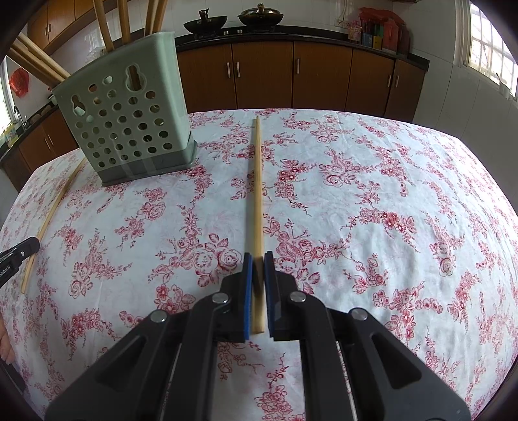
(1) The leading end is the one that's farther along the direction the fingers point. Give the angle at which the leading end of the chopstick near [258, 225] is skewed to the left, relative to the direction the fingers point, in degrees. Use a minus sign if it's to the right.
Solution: 0
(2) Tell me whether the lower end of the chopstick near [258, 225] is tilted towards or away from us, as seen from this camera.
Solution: towards
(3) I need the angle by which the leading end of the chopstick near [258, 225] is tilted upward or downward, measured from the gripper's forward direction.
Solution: up by 36 degrees
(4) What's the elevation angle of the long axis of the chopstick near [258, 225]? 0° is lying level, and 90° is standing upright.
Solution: 0 degrees
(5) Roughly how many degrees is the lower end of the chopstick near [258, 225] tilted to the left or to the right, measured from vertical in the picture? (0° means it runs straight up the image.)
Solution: 0 degrees
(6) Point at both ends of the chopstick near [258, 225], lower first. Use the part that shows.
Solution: [259, 333] and [257, 116]
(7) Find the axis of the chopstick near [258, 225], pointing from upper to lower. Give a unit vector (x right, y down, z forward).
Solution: x=0.01, y=0.77, z=-0.64
